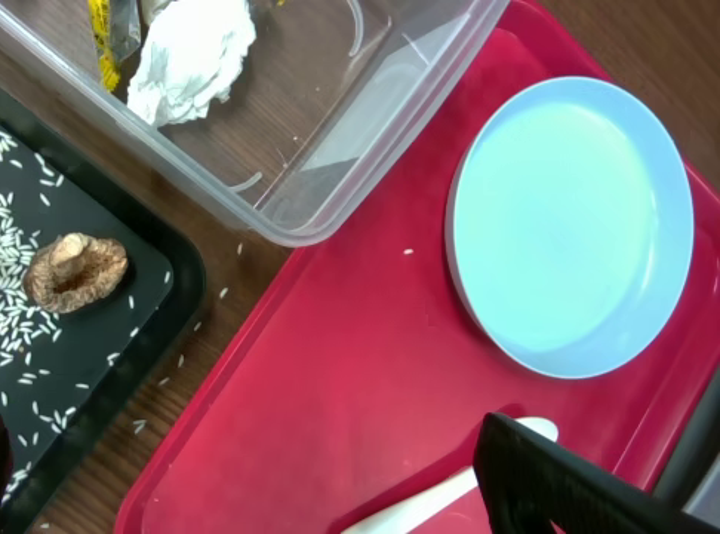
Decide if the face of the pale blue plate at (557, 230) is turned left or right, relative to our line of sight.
right
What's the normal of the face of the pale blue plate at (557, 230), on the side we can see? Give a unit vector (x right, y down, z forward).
[0.45, 0.02, -0.90]
